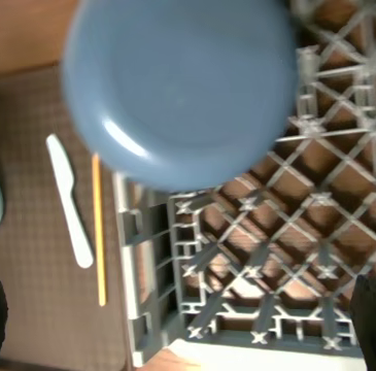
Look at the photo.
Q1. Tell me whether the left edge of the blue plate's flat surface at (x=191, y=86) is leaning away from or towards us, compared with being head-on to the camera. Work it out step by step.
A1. Normal (right, down, forward): x=0.18, y=0.16, z=-0.97
Result: towards

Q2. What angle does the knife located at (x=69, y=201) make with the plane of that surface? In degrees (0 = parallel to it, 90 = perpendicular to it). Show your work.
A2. Ends: lower (x=85, y=268); upper (x=53, y=134)
Axis, upper to lower (right, down, forward): x=0.25, y=0.97, z=-0.03
Other normal: x=0.18, y=0.16, z=-0.97
Result: 13°

